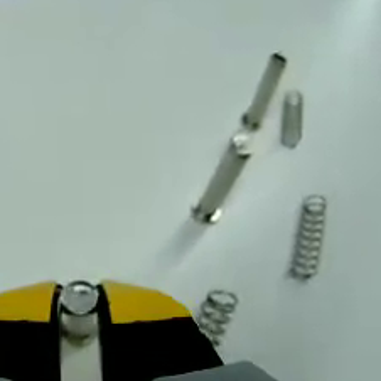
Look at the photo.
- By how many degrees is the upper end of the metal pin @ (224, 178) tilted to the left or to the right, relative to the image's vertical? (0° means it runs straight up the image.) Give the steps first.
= Ends: upper (246, 133); lower (200, 222)
Result: 27 degrees to the right
